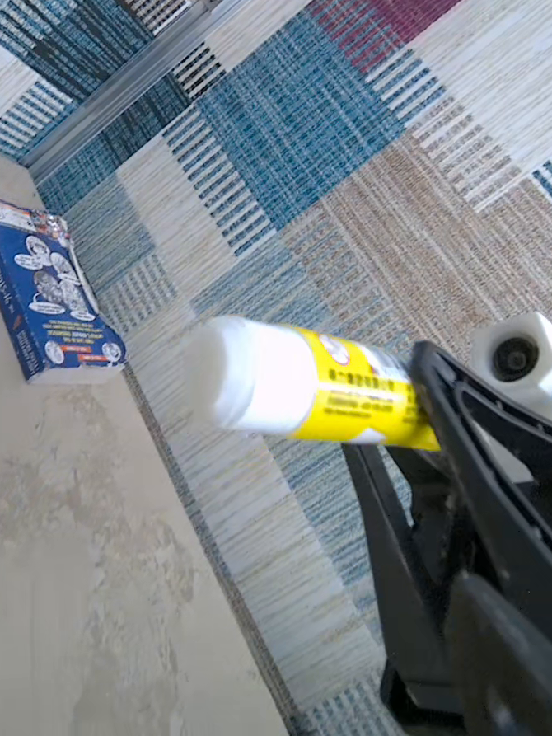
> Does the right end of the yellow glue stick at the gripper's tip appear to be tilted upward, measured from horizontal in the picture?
No.
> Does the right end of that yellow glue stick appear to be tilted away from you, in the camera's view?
Yes.
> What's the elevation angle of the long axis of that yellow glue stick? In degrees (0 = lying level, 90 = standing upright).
21°.
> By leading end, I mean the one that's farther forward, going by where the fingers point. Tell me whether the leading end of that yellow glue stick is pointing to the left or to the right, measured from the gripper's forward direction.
Right.
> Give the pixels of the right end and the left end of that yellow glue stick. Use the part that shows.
(441, 421) and (183, 358)
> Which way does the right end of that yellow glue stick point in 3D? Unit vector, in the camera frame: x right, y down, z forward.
x=0.72, y=0.16, z=0.68
